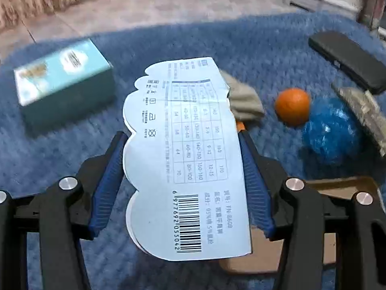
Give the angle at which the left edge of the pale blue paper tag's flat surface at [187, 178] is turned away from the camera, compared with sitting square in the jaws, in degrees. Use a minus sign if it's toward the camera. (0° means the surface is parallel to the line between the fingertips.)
7
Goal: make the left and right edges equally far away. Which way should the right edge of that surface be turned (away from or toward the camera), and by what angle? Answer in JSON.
{"turn": "away", "degrees": 4}
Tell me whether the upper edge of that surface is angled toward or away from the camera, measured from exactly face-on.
Away
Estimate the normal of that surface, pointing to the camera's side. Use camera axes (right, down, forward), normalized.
x=-0.06, y=-0.34, z=-0.94
